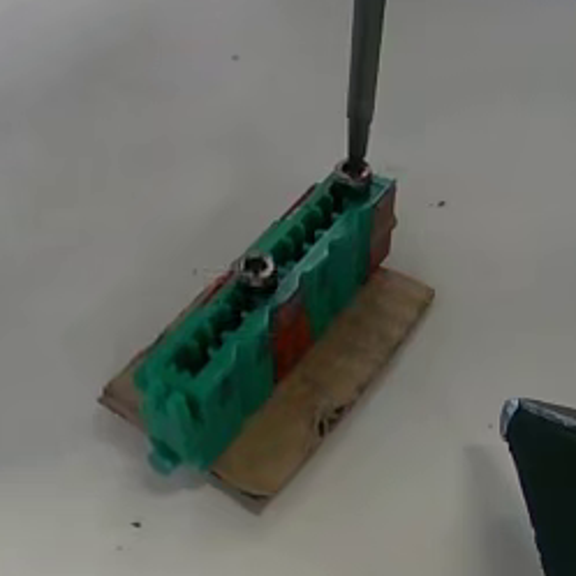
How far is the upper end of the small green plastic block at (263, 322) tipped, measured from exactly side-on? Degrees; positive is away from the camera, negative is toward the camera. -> 31
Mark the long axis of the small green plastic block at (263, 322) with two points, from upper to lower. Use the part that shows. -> (387, 178) and (145, 458)
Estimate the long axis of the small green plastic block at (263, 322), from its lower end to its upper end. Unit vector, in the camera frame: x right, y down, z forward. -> [0.55, -0.64, 0.53]
